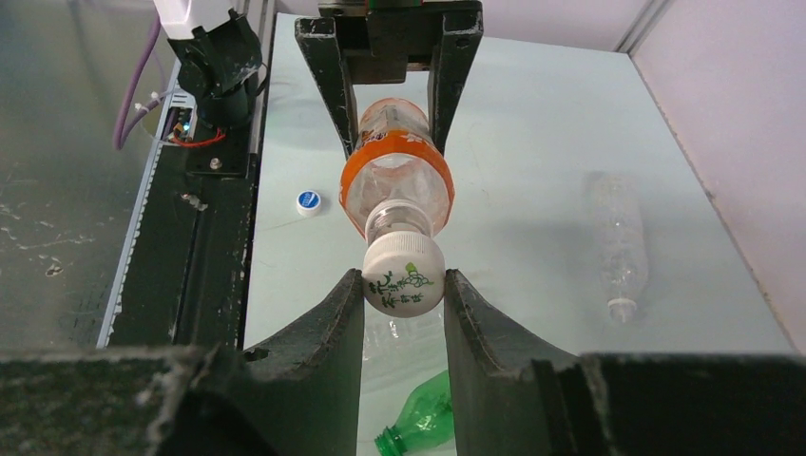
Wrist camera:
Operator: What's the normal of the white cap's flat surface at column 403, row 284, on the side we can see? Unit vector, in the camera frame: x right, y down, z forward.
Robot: x=0.03, y=0.42, z=-0.91
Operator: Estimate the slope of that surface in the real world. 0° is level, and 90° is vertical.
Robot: 56 degrees
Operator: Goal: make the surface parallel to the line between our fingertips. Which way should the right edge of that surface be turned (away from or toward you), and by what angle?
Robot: Turn it toward me by 2 degrees
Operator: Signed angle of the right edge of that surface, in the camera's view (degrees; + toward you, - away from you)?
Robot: -2
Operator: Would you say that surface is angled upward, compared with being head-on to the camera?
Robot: No
